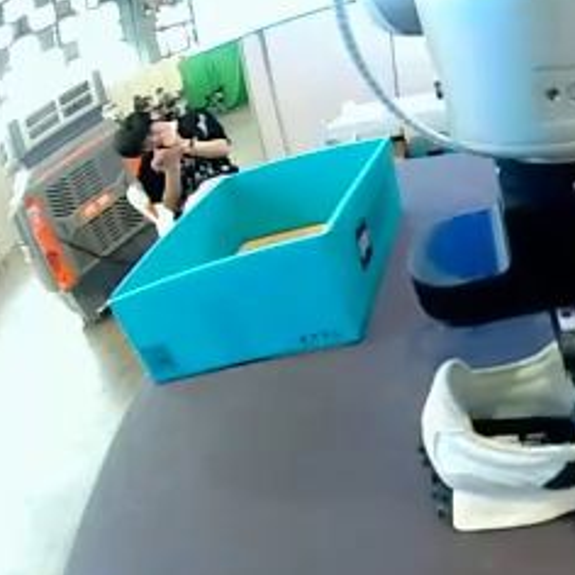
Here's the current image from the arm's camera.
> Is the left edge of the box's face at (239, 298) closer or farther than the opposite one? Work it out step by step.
Normal (right, down, forward): (-0.26, 0.55, -0.79)
Result: Farther
